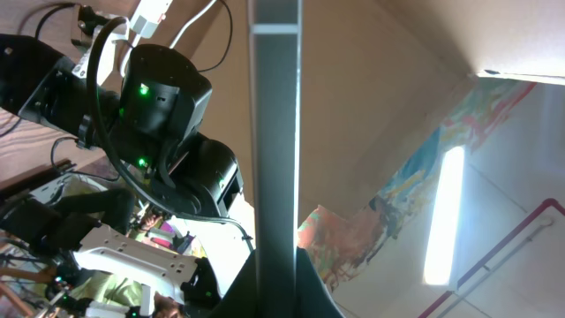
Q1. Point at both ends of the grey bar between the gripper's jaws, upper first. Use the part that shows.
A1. column 276, row 0 and column 276, row 317

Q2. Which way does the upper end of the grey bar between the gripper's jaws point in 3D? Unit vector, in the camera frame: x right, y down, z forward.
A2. x=0.00, y=-0.95, z=-0.30

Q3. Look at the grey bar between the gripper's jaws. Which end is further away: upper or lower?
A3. The lower end.

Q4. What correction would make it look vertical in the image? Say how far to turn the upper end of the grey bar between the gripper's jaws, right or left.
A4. 0 deg.

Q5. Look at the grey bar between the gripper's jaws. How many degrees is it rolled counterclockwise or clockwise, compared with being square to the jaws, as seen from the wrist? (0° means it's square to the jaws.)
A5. 0 deg.

